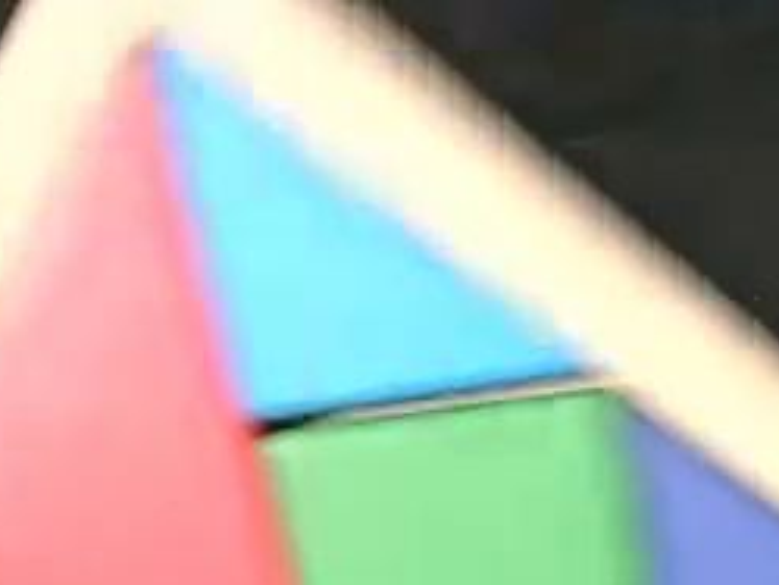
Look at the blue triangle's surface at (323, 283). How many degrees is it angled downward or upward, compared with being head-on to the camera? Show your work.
Normal (right, down, forward): (-0.27, 0.02, -0.96)
Result: Downward by 1 deg.
